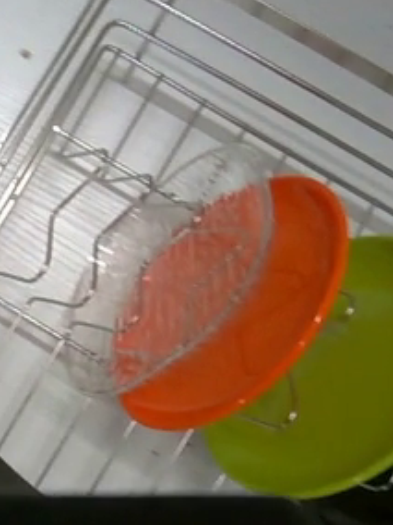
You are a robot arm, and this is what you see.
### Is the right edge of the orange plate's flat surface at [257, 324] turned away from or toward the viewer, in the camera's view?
Toward

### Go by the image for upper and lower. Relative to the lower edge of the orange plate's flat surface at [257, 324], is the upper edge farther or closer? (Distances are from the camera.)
Farther

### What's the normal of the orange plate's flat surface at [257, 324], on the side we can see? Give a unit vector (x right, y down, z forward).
(-0.65, -0.56, -0.51)

